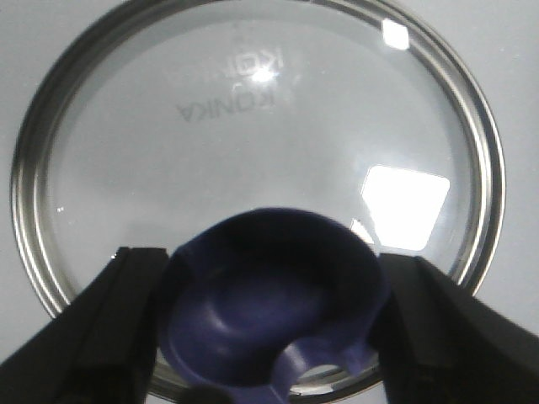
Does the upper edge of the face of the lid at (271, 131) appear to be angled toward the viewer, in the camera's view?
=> Yep
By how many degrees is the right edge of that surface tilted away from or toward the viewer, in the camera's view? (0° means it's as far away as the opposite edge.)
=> Away from the viewer by 2 deg
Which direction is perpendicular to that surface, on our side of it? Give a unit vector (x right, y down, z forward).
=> x=0.04, y=0.37, z=-0.93
